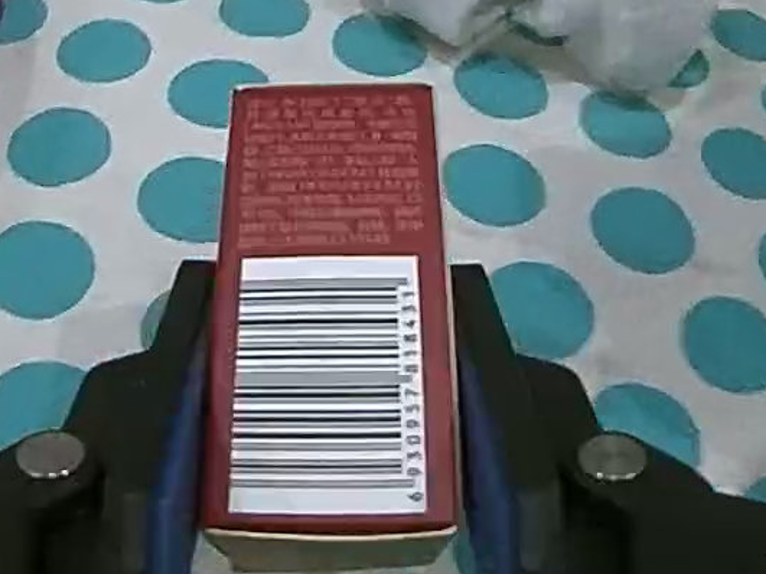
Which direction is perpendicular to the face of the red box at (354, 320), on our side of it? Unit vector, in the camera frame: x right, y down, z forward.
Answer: x=-0.05, y=-0.49, z=-0.87
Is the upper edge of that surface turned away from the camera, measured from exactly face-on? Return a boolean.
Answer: true
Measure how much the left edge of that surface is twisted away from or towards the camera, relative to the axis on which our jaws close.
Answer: 7° away
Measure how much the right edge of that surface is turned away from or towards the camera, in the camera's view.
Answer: 5° towards
